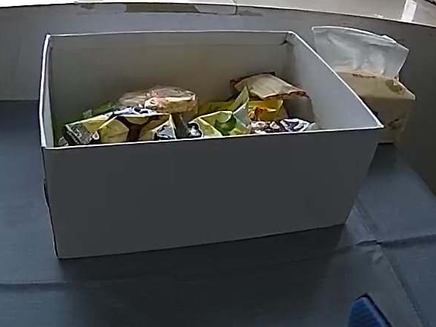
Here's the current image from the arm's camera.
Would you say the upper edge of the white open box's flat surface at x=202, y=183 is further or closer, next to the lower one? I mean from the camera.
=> Closer
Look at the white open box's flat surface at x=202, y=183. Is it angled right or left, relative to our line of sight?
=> Right
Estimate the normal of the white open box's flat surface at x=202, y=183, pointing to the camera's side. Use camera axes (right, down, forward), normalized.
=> (0.29, 0.62, -0.73)
